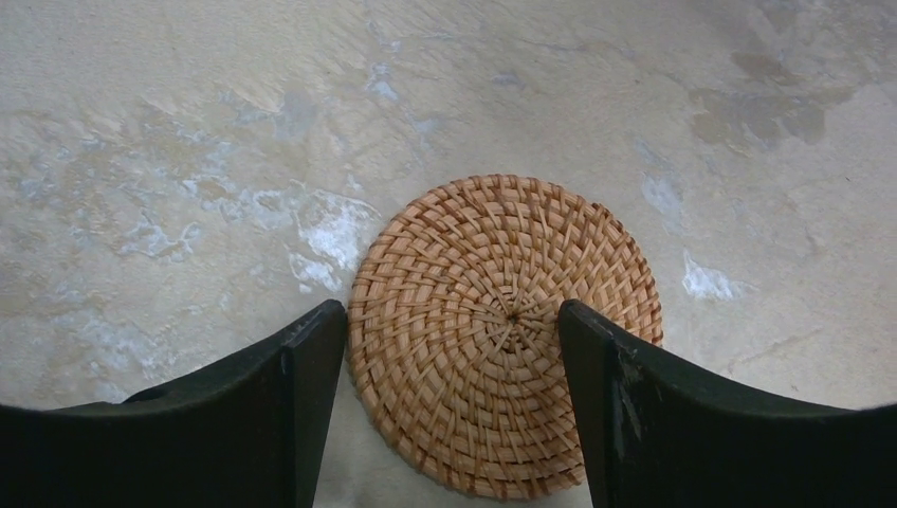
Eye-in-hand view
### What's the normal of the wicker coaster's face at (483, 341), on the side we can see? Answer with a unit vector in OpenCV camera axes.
[0.06, -0.22, -0.97]

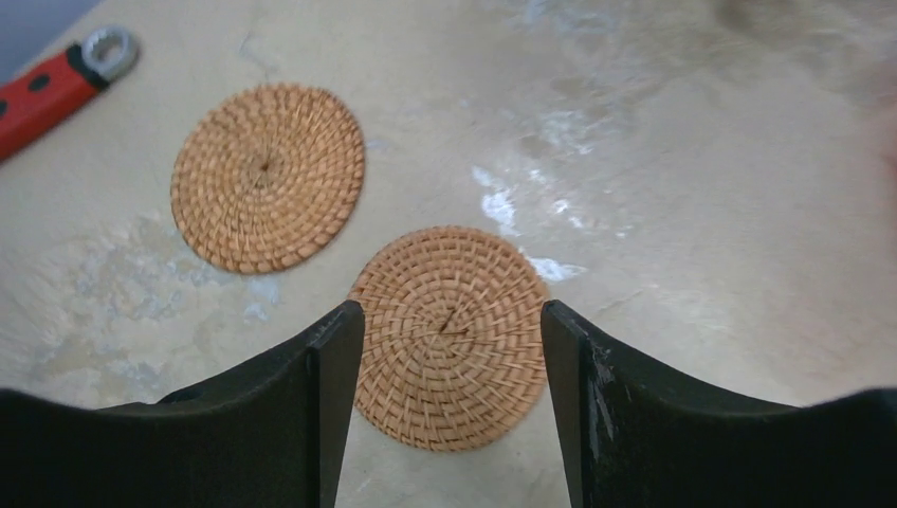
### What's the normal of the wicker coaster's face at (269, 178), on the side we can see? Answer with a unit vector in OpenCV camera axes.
[-0.16, -0.27, -0.95]

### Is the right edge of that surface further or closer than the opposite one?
closer

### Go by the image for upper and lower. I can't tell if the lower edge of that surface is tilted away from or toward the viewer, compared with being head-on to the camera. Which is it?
toward

